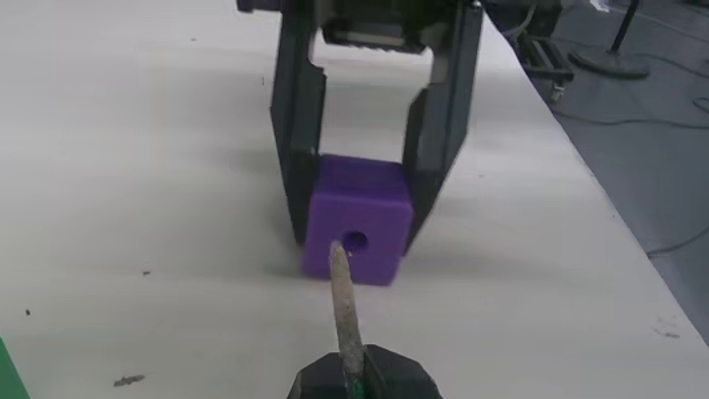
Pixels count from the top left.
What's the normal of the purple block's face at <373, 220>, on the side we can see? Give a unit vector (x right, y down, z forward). (0.00, 0.46, -0.89)
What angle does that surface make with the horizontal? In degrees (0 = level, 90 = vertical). 85 degrees
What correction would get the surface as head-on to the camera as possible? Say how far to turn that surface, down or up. Turn it 29 degrees up
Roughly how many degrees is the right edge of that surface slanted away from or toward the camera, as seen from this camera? 2 degrees away
